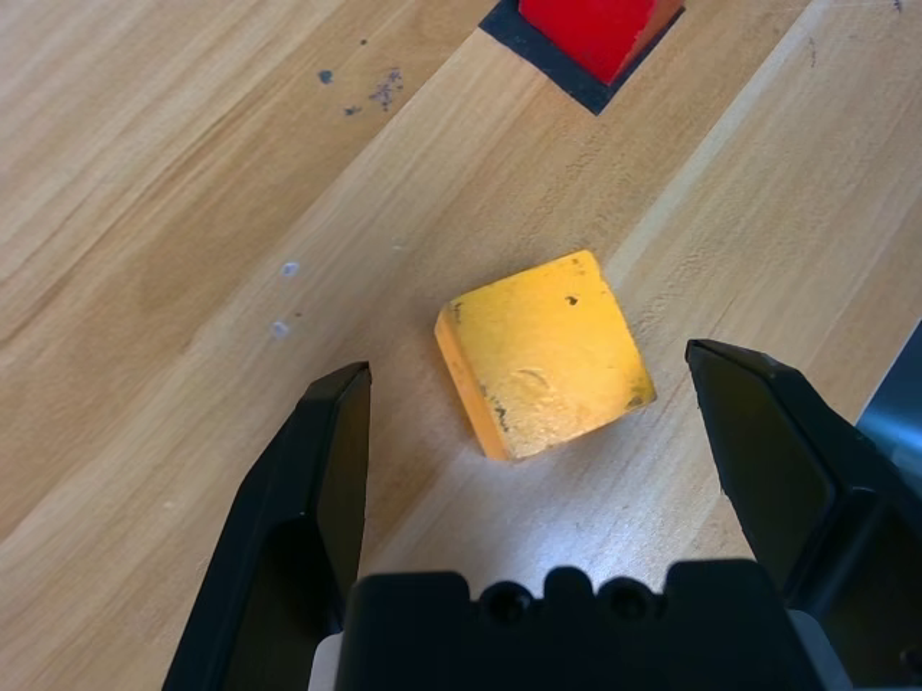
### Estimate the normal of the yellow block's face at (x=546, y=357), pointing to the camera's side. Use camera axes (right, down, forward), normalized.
[0.08, -0.17, -0.98]

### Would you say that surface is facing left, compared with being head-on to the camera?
No.

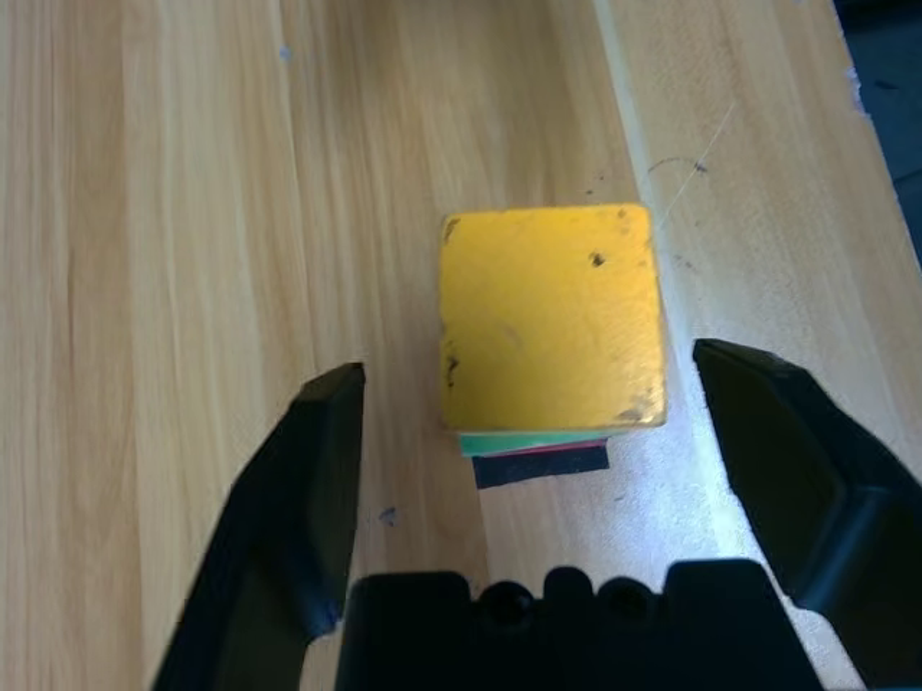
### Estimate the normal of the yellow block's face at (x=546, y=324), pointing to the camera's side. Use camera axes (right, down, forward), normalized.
[-0.12, -0.16, -0.98]

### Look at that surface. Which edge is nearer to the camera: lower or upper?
Lower.

